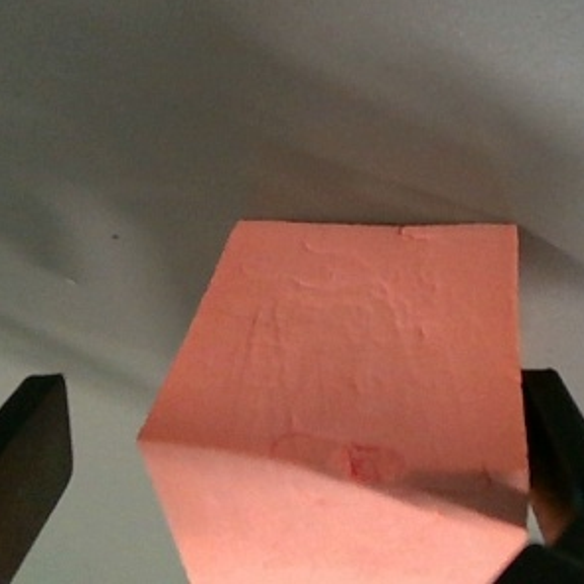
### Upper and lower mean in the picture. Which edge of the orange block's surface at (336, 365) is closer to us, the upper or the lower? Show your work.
Normal (right, down, forward): x=-0.12, y=-0.74, z=-0.66
Result: lower

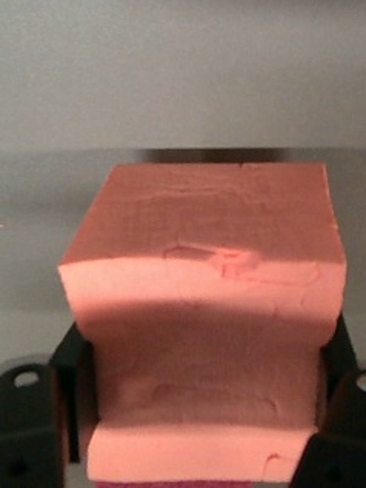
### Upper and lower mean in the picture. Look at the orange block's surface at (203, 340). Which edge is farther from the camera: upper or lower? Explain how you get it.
Normal (right, down, forward): x=-0.09, y=0.46, z=-0.88
Result: lower

